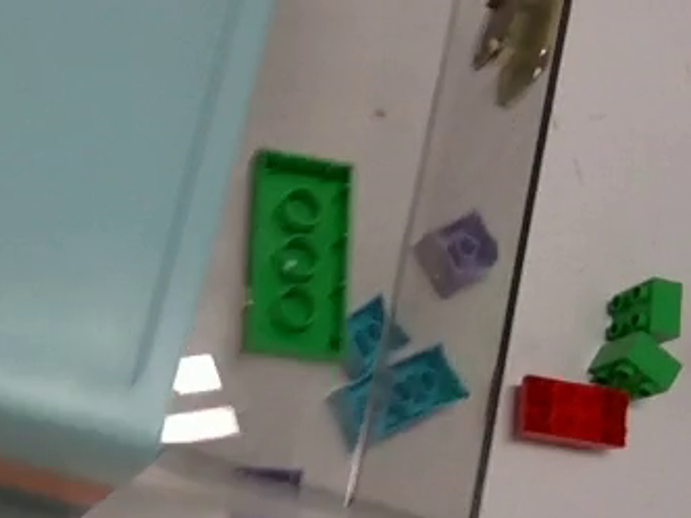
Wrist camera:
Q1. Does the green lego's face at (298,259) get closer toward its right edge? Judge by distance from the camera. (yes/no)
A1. no

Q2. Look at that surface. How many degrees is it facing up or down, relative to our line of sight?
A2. 20° up

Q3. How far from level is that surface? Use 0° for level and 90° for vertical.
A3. 2°

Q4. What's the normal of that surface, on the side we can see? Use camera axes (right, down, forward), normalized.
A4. [0.37, -0.33, -0.87]

